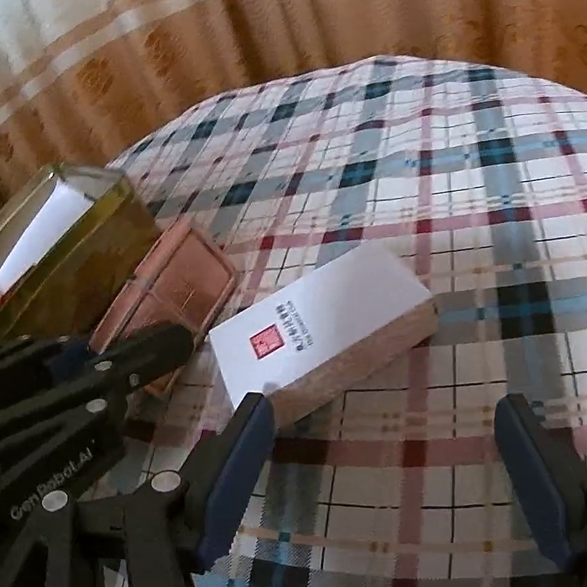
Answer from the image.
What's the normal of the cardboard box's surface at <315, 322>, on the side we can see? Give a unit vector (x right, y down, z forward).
(-0.33, -0.59, -0.74)
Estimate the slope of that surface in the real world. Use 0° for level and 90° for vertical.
6°
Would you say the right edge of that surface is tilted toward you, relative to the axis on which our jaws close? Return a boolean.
true
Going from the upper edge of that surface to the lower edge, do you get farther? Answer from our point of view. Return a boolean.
false
